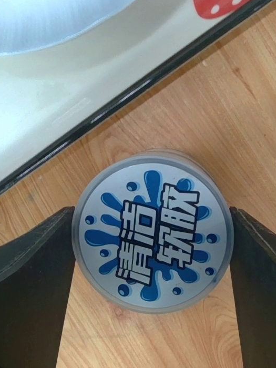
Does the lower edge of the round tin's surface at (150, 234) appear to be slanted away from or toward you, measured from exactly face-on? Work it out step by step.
Normal (right, down, forward): (-0.12, 0.09, -0.99)
Result: away from me
